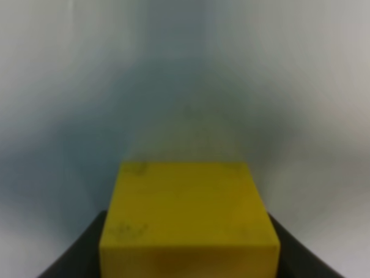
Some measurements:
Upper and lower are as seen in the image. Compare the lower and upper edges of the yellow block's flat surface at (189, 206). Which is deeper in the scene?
Upper.
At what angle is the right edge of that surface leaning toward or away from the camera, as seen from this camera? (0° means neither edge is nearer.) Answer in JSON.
{"direction": "away", "degrees": 4}
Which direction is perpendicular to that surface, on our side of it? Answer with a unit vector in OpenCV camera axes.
[0.03, -0.88, -0.47]
